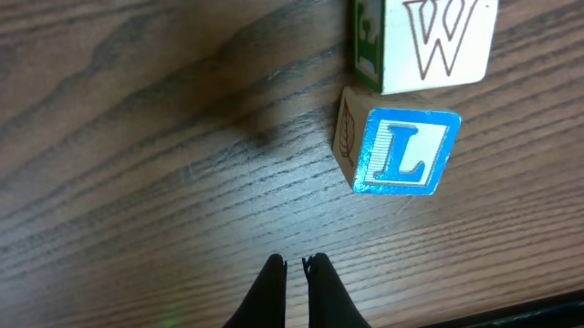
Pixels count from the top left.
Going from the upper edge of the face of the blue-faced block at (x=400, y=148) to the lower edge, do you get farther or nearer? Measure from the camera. Farther.
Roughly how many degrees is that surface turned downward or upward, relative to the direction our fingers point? 2 deg down.
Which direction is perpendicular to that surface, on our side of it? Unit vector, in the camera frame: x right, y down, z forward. x=0.06, y=0.47, z=-0.88
